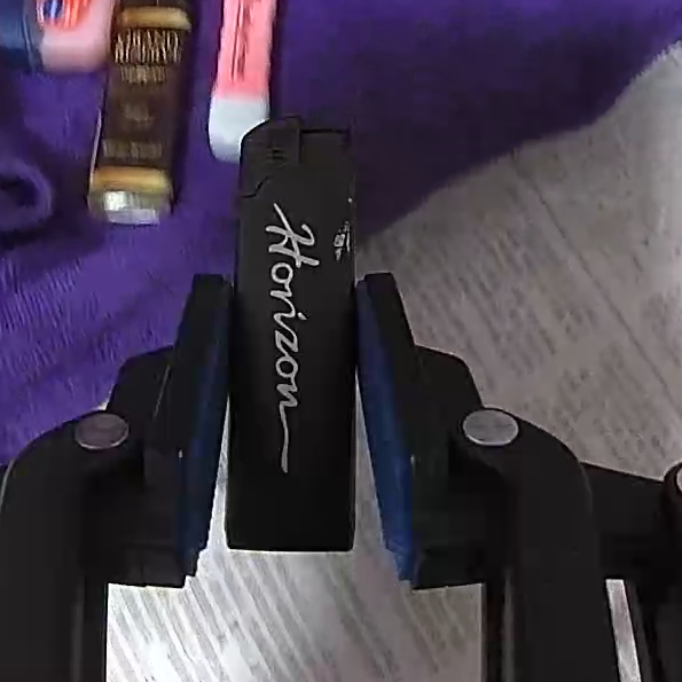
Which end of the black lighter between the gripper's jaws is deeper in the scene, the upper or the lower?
The upper end.

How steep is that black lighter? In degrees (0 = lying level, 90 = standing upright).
6°.

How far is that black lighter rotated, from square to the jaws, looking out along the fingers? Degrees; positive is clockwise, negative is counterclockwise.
0

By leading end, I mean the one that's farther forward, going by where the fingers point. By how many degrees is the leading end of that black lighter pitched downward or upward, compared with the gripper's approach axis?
47° upward.

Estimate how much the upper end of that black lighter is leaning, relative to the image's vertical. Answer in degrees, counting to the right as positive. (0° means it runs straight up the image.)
0

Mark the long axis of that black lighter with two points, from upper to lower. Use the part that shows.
<289, 118> and <291, 551>

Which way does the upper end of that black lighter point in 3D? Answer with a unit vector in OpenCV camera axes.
x=-0.03, y=-0.99, z=0.16

